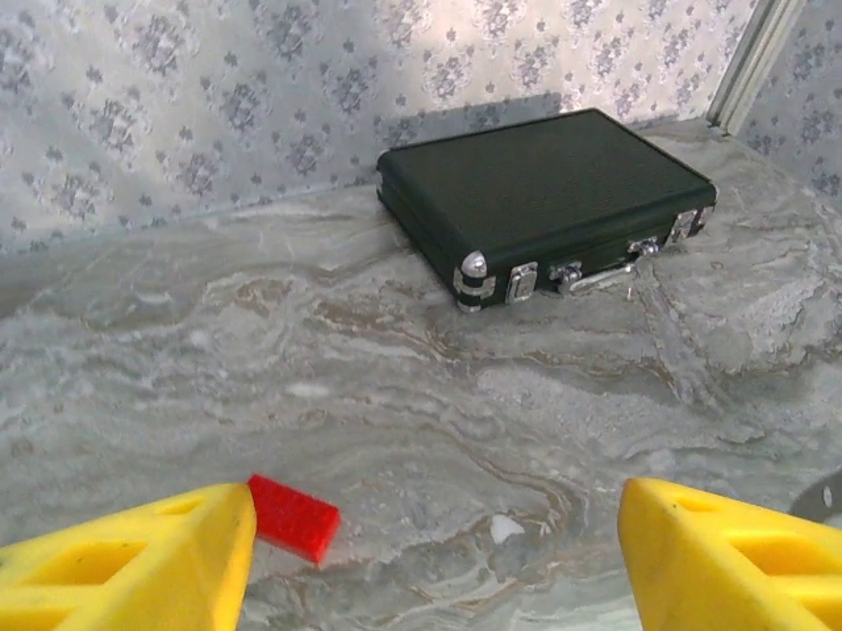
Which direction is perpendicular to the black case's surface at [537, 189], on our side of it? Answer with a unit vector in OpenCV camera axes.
x=0.04, y=-0.68, z=-0.73
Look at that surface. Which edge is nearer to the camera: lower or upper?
Lower.
